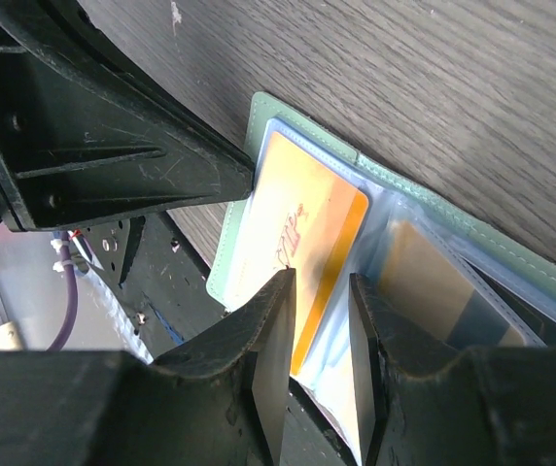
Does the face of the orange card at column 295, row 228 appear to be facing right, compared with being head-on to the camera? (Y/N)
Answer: N
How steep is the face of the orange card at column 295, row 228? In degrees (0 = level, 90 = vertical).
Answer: 3°.
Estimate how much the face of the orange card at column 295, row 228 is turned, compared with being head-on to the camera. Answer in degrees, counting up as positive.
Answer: -12
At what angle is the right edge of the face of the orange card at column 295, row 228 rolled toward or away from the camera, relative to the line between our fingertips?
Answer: 42° toward the camera.
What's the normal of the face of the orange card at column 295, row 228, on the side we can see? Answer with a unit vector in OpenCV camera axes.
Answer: x=-0.75, y=0.15, z=-0.64
